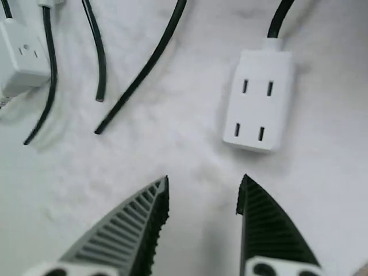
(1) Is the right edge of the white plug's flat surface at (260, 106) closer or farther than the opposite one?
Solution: closer
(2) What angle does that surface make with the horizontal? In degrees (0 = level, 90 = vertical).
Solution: 4 deg
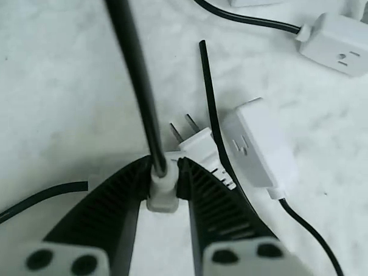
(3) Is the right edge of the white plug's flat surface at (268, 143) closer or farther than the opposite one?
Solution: farther
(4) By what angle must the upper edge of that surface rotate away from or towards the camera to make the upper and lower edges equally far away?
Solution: turn it towards the camera by 11 deg
